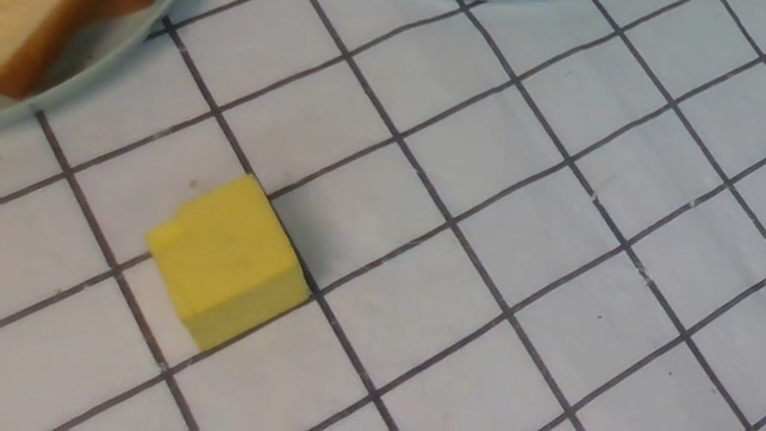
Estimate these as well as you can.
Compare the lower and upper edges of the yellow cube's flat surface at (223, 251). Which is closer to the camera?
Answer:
Lower
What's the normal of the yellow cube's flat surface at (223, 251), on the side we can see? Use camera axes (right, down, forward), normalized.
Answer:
x=0.02, y=-0.37, z=-0.93
